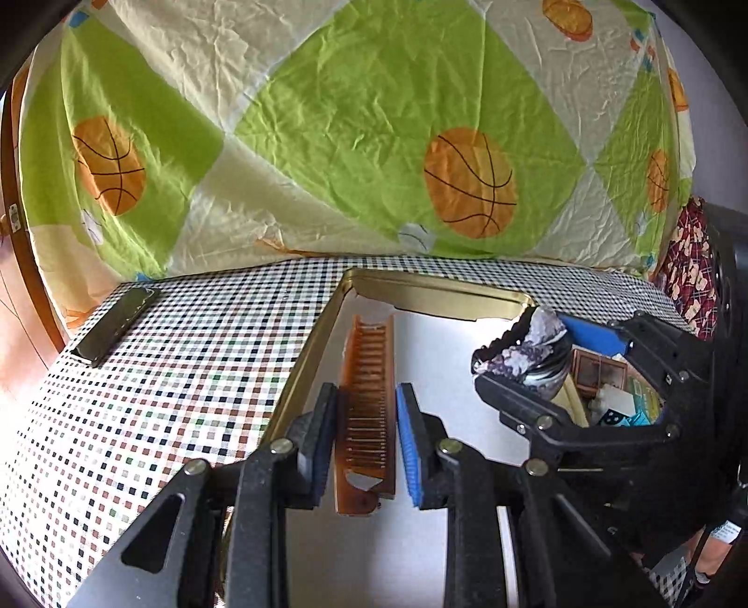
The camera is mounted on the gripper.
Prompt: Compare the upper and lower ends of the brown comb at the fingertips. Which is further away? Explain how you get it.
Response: Ends: upper (371, 315); lower (361, 515)
Axis, lower to upper (right, down, forward): (0.02, -0.70, 0.71)
Result: Upper

